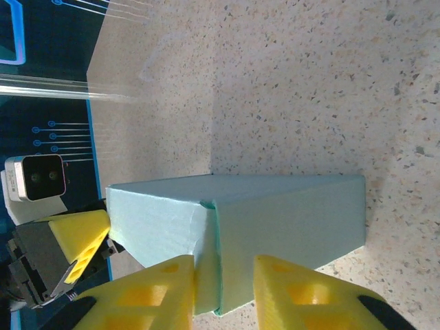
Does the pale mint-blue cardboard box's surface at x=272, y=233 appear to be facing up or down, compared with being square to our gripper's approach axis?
up

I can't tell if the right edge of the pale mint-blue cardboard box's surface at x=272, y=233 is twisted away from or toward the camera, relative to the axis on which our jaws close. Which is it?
away

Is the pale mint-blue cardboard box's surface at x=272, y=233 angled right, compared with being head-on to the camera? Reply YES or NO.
YES

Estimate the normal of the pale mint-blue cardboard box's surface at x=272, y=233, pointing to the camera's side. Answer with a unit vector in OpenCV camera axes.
(0.55, 0.03, -0.84)

